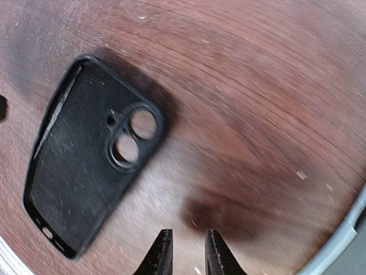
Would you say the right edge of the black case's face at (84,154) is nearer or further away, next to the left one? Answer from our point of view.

nearer

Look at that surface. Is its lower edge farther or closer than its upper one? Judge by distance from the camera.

farther

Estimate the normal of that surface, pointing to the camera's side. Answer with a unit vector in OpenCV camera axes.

x=-0.20, y=0.09, z=-0.98

